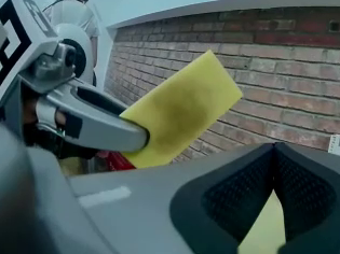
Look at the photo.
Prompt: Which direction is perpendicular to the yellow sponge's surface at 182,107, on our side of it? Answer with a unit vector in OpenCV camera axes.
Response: (-0.03, 0.21, -0.98)

